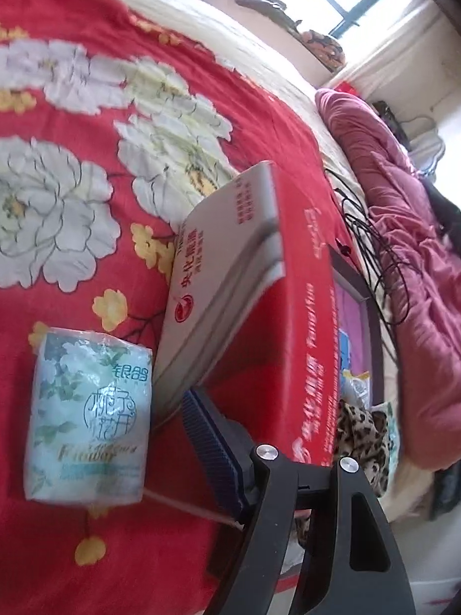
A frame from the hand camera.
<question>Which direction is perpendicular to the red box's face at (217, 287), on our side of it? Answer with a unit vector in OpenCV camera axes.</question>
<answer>x=-0.64, y=-0.39, z=-0.67</answer>
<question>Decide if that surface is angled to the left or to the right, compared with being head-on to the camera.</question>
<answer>To the left</answer>
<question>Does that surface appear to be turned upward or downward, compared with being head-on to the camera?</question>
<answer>Upward</answer>
